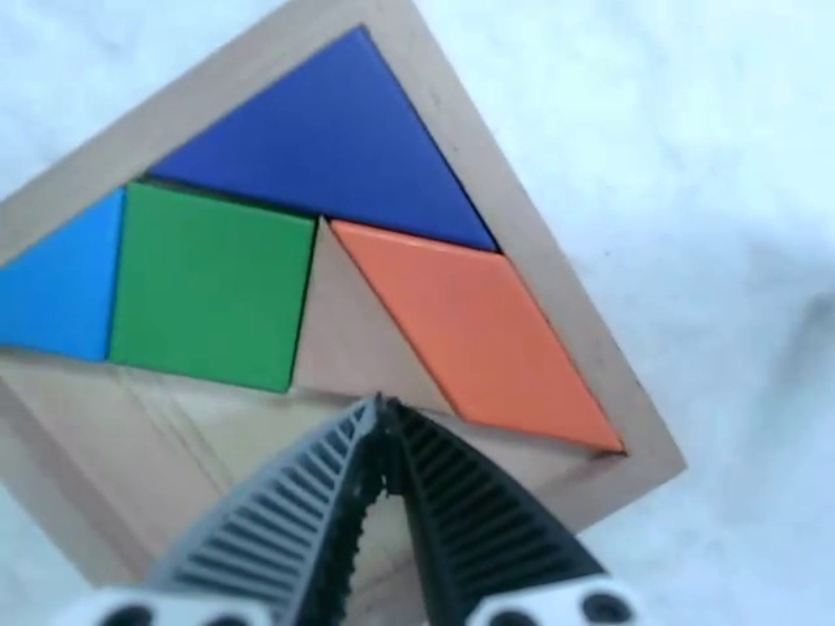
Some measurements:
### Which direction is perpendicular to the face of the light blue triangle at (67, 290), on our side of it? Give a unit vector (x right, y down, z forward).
[0.01, 0.20, -0.98]

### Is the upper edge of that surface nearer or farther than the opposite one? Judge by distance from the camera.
Nearer.

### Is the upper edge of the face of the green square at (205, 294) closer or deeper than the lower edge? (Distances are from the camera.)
Closer.

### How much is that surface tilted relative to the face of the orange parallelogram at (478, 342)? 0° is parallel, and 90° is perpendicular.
2 degrees.

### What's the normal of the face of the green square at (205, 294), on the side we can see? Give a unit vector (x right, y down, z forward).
[0.03, 0.21, -0.98]

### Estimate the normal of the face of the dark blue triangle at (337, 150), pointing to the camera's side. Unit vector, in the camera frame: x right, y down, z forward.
[0.02, 0.19, -0.98]

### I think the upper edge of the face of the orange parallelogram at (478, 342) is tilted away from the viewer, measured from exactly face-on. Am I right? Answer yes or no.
No.

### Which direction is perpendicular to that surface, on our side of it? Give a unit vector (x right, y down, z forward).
[0.06, 0.20, -0.98]

